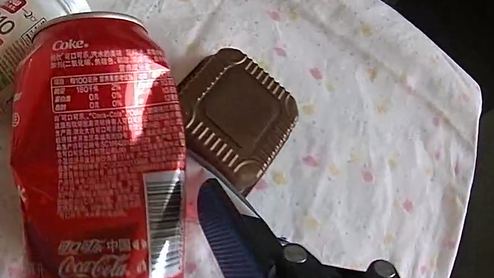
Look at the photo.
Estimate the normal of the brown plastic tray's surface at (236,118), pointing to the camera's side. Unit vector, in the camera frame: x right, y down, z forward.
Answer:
[0.36, -0.25, -0.90]
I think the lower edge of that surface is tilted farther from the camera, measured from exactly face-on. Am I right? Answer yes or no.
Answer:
No.
